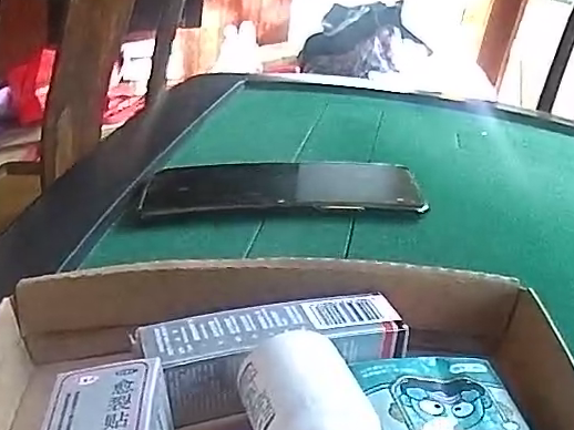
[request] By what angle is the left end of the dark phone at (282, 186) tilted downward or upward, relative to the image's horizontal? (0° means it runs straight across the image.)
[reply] 2° down.
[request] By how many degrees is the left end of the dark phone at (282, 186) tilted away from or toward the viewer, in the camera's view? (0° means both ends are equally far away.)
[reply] 6° toward.
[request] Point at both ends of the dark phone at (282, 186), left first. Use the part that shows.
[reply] (136, 198) and (428, 189)
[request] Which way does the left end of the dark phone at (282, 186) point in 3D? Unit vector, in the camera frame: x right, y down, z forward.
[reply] (-0.99, 0.00, -0.11)
